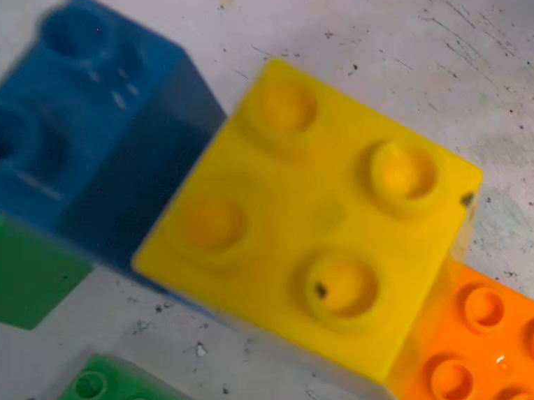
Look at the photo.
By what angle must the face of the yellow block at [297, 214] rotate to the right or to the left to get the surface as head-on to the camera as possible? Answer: turn it 13 degrees to the right
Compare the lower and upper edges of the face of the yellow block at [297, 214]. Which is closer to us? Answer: the lower edge
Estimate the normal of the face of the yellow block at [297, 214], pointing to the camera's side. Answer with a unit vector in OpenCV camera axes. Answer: x=-0.26, y=-0.38, z=-0.89
